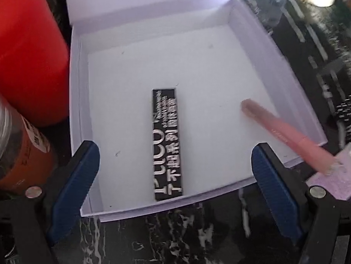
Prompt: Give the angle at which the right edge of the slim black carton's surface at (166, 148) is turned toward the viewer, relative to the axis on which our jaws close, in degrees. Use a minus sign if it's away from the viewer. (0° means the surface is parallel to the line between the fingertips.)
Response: 2

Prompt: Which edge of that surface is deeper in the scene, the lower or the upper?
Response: upper

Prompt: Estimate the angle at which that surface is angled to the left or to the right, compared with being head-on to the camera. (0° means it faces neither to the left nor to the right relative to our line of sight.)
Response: 3 degrees left

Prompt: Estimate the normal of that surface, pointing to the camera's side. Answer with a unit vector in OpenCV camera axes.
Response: [-0.02, -0.36, -0.93]

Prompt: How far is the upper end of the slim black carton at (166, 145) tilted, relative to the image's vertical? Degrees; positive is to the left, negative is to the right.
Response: 2

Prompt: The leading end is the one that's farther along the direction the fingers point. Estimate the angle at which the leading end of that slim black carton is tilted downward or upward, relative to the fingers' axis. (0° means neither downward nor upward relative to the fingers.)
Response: 41 degrees up

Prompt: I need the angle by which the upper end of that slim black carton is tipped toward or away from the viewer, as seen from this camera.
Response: 19 degrees away

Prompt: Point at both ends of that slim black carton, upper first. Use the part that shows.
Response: (164, 88) and (168, 201)

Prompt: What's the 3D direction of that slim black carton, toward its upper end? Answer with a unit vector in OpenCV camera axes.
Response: [-0.04, -0.93, 0.36]

